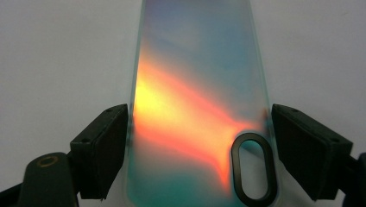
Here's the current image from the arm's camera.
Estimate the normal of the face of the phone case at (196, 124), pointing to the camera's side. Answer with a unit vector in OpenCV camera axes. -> x=-0.07, y=-0.42, z=-0.90
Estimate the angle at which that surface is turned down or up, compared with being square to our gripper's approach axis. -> up by 43 degrees
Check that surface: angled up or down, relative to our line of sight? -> up
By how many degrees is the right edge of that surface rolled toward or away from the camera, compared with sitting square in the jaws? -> toward the camera by 5 degrees
